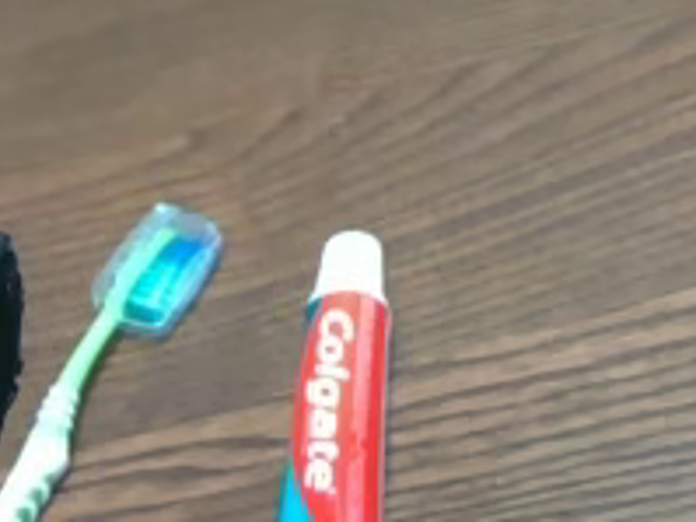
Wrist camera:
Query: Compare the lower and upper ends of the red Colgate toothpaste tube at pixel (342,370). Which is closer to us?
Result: The lower end.
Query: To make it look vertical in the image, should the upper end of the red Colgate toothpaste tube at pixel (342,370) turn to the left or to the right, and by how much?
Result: Turn it to the left by 6°.
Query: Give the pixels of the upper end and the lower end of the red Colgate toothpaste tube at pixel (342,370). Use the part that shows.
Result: (355,232) and (327,521)
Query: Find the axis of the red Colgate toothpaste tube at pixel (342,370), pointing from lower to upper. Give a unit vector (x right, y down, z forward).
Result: (0.06, -0.80, 0.59)
